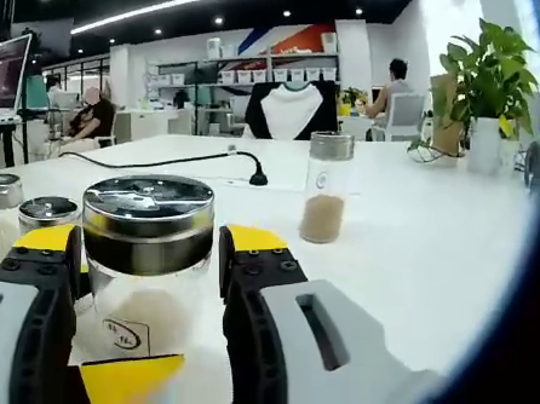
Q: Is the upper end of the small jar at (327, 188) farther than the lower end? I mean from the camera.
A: Nope.
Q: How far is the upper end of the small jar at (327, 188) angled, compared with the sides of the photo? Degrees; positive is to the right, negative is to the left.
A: 8
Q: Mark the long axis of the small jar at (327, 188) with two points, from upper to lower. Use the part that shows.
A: (332, 132) and (316, 242)
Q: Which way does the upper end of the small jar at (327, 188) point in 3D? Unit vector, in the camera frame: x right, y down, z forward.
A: (0.08, -0.92, -0.39)
